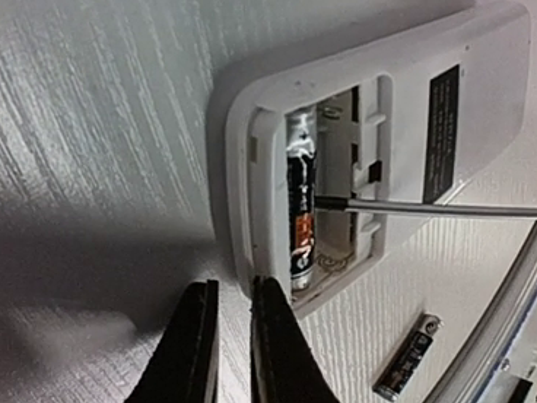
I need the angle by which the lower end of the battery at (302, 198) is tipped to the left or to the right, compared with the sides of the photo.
1° right.
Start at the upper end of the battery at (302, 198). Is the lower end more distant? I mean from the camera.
Yes.
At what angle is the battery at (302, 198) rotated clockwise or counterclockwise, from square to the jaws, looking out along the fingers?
4° CCW.
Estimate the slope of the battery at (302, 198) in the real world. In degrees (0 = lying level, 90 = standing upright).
0°.
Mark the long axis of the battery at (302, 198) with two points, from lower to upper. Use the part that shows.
(302, 289) and (300, 106)
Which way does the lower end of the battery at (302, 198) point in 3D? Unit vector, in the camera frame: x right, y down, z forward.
[0.04, 0.86, 0.50]
